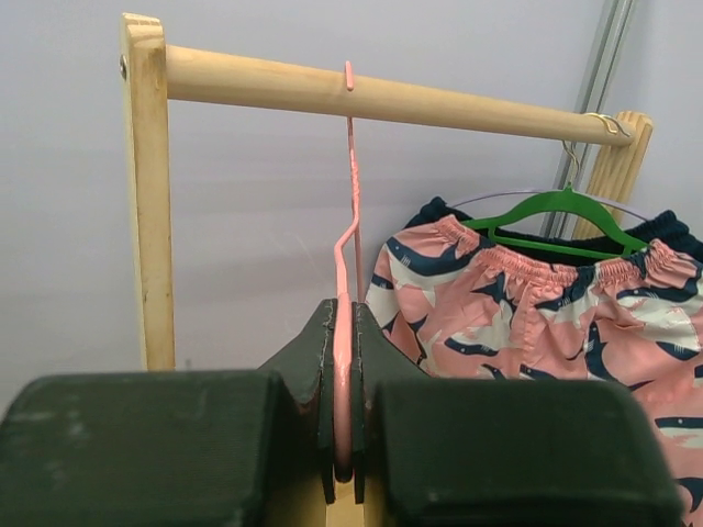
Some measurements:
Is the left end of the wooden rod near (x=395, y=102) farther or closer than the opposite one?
Closer
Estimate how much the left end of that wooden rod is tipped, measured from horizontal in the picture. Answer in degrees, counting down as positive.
-8
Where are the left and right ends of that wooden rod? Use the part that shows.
(x=166, y=72) and (x=633, y=136)
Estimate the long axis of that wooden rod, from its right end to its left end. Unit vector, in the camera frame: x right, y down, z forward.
[-0.84, 0.09, -0.53]
